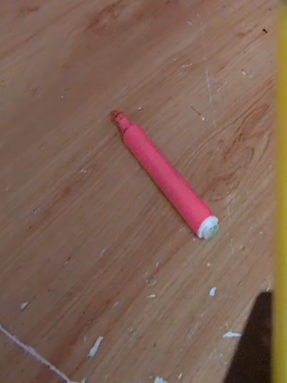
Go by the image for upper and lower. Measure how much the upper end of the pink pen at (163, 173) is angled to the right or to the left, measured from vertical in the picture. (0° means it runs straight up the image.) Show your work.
Ends: upper (113, 111); lower (212, 235)
Result: Left by 39 degrees
